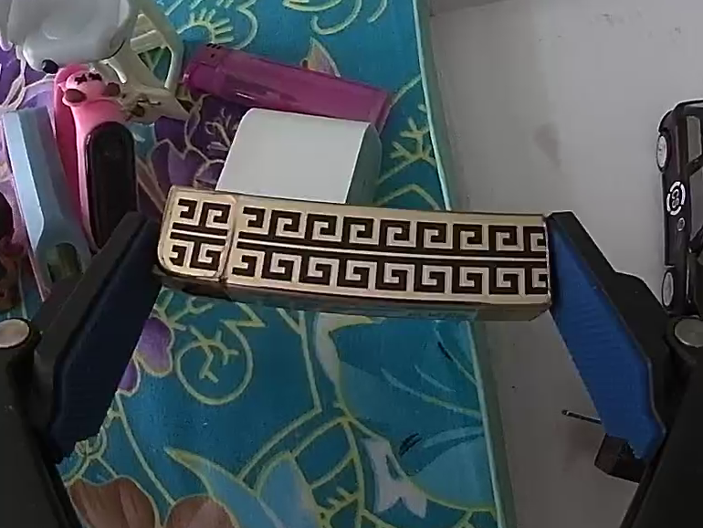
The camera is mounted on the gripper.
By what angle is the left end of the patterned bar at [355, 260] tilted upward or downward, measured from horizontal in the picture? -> up by 5°
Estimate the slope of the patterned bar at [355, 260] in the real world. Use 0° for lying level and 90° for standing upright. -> 9°
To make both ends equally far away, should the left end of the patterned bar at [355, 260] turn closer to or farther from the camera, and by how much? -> turn it closer to the camera by 2°
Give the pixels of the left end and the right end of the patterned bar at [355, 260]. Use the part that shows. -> [160, 236] and [551, 268]
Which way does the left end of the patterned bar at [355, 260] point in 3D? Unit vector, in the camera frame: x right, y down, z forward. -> (-1.00, -0.09, 0.04)
